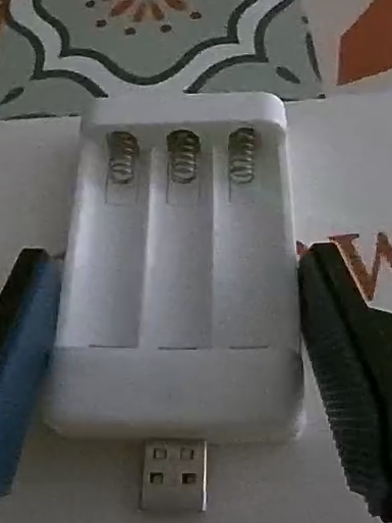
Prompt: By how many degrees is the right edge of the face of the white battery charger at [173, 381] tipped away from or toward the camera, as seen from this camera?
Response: Toward the camera by 5 degrees.

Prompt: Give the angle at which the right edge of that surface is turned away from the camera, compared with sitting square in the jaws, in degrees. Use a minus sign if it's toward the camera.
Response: -5

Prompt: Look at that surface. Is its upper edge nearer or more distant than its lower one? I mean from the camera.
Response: More distant.

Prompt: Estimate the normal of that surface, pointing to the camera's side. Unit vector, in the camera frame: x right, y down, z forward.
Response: x=-0.05, y=-0.51, z=-0.86

